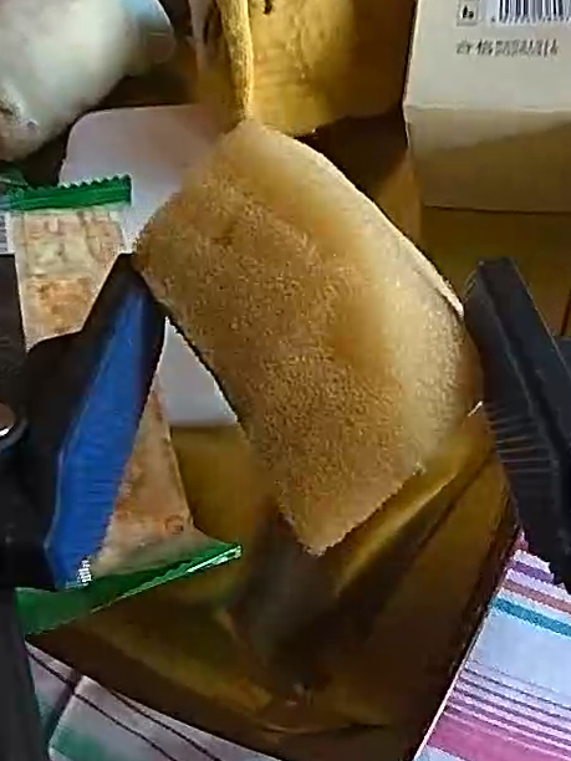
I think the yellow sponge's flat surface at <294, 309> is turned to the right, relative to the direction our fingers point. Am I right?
No
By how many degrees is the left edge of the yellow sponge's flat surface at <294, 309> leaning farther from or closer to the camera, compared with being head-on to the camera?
Farther from the camera by 23°
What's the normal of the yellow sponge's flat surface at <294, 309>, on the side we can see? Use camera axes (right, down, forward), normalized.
x=-0.39, y=-0.05, z=-0.92
